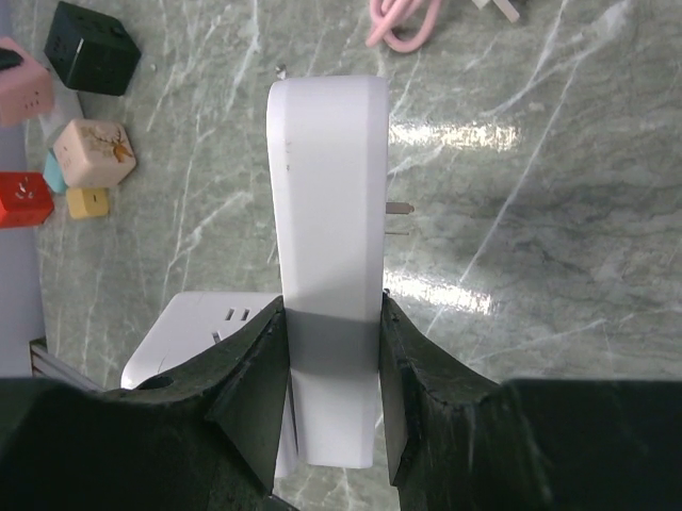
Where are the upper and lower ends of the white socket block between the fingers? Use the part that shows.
[330, 76] and [334, 468]
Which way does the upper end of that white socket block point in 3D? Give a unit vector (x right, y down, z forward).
[0.00, -0.88, -0.48]
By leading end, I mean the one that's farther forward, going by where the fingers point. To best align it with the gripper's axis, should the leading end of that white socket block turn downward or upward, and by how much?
turn it 68° down
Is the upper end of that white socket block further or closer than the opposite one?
closer
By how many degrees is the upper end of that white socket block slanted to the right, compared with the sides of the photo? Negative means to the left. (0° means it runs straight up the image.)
-1
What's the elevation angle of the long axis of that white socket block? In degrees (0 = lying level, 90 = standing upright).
15°
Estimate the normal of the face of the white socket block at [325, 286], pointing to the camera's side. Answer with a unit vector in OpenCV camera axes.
[-0.09, 0.48, -0.87]
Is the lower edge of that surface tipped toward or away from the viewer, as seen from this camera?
away
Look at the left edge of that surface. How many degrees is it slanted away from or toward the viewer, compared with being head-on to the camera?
8° away
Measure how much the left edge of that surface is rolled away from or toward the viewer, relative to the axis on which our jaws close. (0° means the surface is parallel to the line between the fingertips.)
4° away
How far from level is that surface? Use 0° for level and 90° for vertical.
33°
